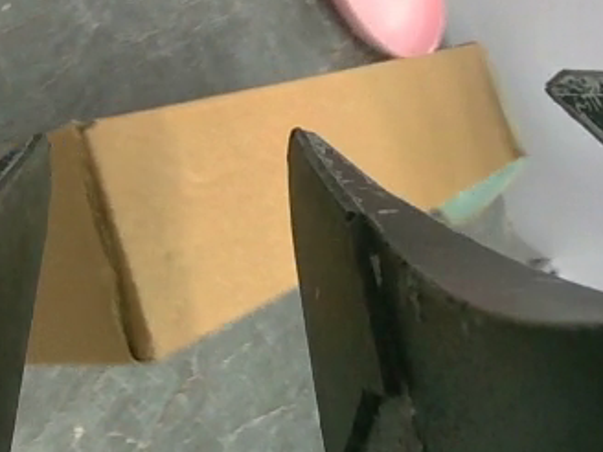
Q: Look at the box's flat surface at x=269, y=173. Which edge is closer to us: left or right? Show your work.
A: Normal (right, down, forward): x=0.77, y=-0.17, z=-0.62
Result: The left edge
